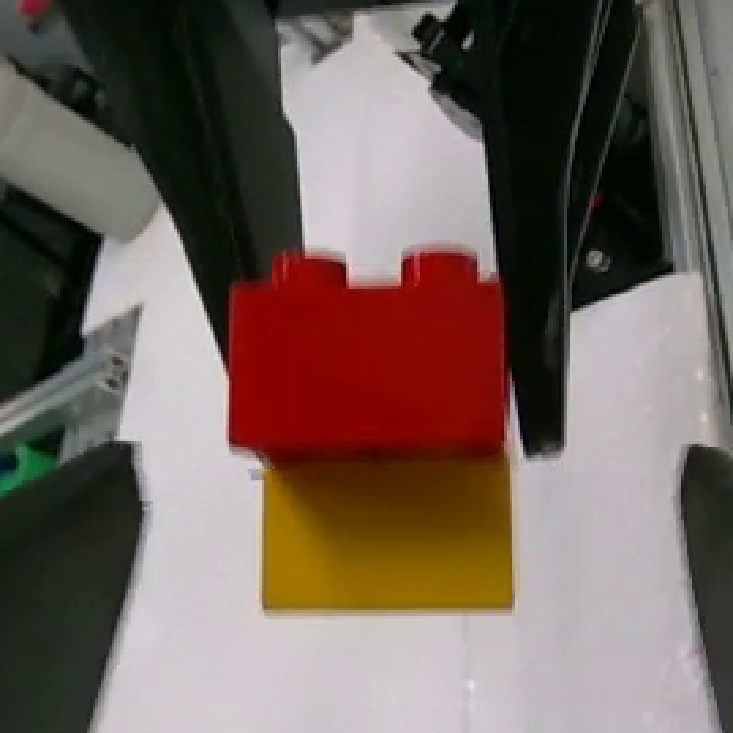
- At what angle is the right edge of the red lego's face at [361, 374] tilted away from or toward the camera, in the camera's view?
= toward the camera by 9 degrees
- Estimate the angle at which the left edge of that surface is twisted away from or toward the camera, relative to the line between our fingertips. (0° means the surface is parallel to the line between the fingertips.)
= away from the camera by 4 degrees
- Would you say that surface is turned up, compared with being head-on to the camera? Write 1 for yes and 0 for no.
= 1
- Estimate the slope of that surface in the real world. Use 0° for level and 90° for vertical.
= 39 degrees
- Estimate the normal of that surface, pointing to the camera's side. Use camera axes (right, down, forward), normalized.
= (-0.15, -0.27, -0.95)
